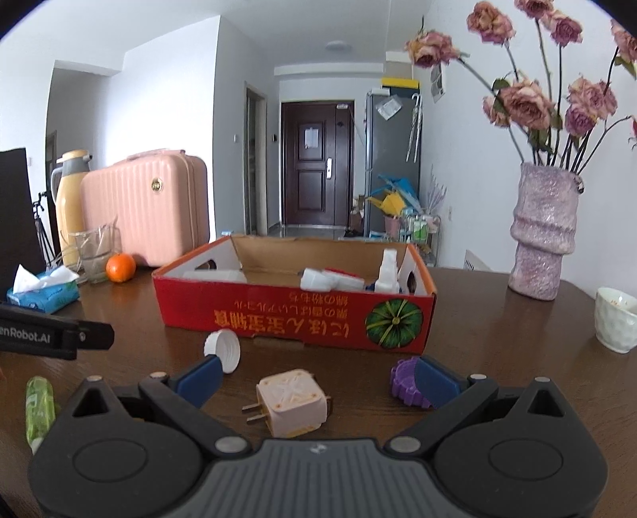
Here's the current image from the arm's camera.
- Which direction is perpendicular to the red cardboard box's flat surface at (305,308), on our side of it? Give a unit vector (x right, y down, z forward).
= [-0.17, 0.33, -0.93]
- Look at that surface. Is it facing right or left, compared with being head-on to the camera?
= Left.
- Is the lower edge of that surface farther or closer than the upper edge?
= Farther.
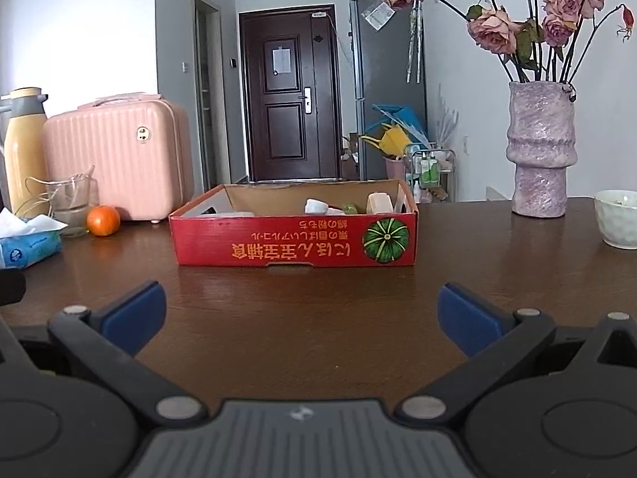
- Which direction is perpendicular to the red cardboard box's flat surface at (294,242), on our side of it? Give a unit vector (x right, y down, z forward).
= [-0.10, 0.37, -0.92]
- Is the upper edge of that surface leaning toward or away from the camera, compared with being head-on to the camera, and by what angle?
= Toward by 23 deg.
